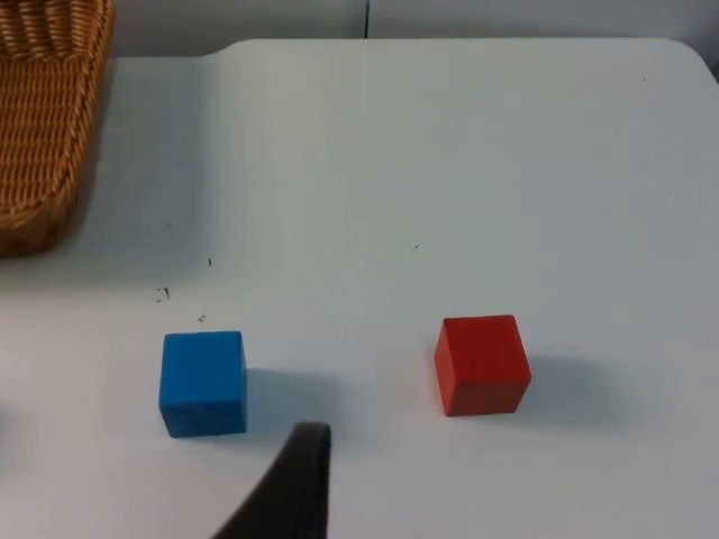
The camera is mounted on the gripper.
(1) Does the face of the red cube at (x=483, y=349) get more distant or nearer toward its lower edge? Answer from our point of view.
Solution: Nearer.
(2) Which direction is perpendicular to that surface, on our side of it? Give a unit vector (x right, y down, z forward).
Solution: (0.05, -0.61, -0.79)
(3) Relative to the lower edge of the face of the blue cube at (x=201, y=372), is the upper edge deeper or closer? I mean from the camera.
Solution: Deeper.
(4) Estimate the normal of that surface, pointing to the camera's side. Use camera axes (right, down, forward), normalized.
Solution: (0.04, -0.62, -0.78)
